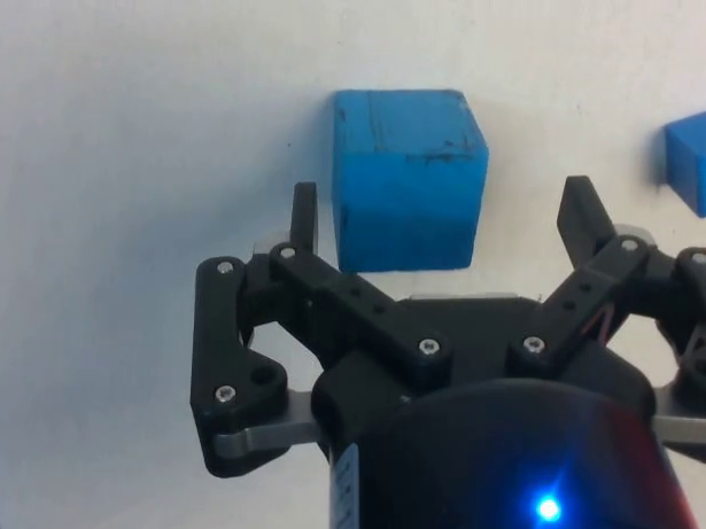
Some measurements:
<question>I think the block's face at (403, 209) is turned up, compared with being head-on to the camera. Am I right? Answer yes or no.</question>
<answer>No.</answer>
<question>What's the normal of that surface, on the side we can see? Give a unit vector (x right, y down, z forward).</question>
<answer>x=0.05, y=0.55, z=-0.83</answer>
